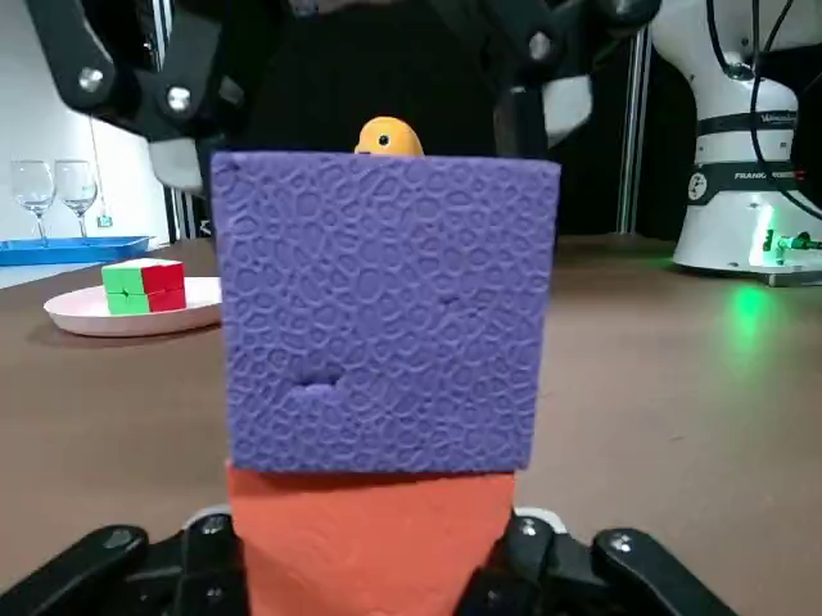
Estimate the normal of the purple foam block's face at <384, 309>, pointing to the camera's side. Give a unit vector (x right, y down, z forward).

[0.07, 0.22, -0.97]

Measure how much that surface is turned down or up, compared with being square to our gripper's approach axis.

down by 6°

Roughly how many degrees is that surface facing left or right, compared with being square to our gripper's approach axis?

right by 5°

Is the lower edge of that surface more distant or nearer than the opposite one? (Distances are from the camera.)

more distant

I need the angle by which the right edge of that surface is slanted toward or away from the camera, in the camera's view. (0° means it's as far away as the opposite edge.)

away from the camera by 1°

